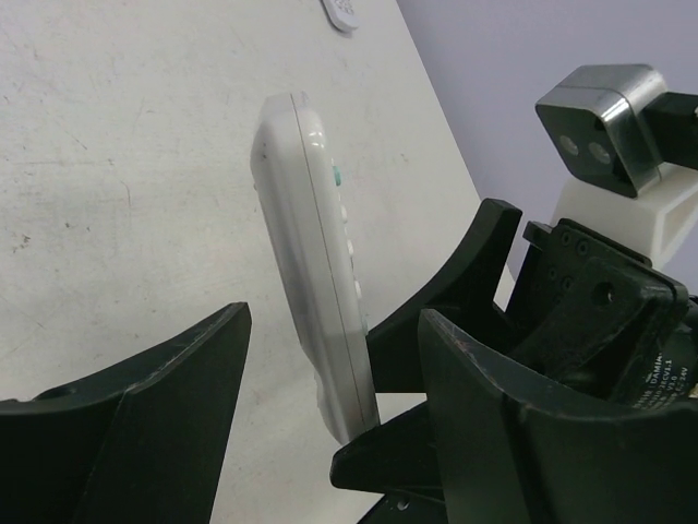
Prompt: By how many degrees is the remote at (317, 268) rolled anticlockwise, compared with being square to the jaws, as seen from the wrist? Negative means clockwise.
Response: 10

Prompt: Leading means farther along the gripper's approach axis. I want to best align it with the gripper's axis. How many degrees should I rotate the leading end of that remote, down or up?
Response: turn it down by 68°

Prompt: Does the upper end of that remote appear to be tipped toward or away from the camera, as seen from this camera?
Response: toward

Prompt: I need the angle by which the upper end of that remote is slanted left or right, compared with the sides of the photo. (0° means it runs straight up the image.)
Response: left by 13°

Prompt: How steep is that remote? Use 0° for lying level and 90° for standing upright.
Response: 28°

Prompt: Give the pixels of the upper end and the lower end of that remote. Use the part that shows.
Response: (278, 95) and (356, 440)

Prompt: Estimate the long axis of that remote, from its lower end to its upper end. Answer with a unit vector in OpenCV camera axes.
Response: [-0.16, -0.87, -0.46]

